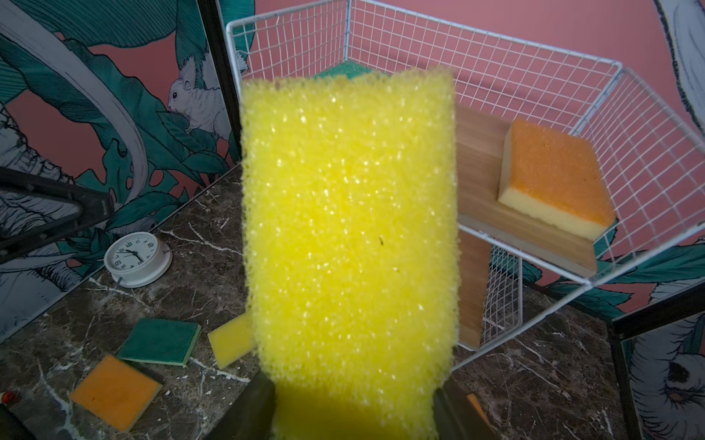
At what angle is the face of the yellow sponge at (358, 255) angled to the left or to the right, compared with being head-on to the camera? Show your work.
Normal (right, down, forward): x=-0.02, y=0.03, z=-1.00
Result: 0°
